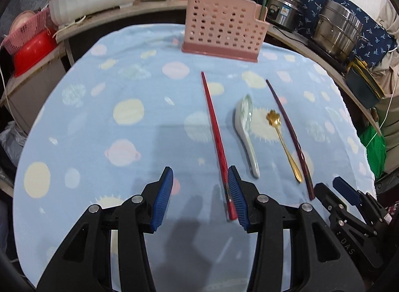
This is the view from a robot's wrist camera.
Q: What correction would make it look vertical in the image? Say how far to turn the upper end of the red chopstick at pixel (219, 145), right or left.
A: turn it 12 deg right
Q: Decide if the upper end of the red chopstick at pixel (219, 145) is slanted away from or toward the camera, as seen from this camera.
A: away
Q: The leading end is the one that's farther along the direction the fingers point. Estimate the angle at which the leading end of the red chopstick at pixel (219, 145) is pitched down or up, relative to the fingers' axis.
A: 39 deg up
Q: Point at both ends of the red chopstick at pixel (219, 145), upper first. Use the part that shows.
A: (202, 71) and (232, 220)
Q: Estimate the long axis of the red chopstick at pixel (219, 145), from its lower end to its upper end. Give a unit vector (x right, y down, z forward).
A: [-0.11, -0.87, 0.48]
